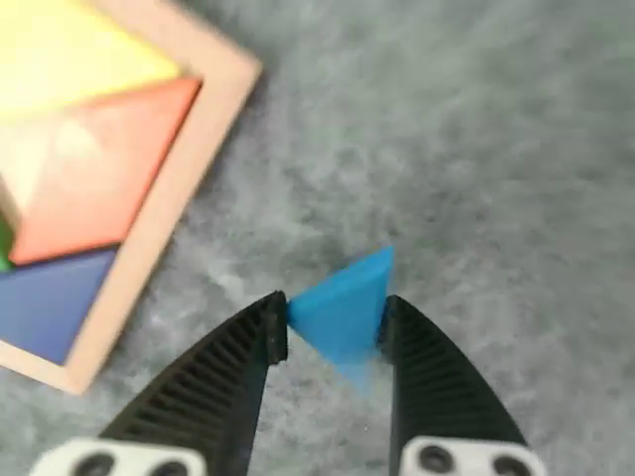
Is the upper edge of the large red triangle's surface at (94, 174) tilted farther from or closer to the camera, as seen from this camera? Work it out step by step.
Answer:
Normal (right, down, forward): [-0.08, 0.39, -0.92]
Result: closer
